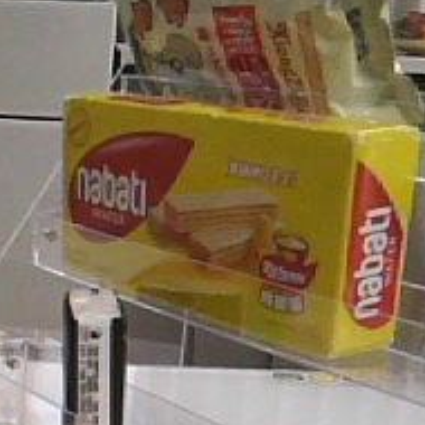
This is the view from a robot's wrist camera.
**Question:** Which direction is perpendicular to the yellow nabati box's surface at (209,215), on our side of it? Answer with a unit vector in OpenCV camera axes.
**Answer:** [-0.74, 0.08, -0.67]

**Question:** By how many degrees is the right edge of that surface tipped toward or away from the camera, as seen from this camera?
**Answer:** toward by 48°

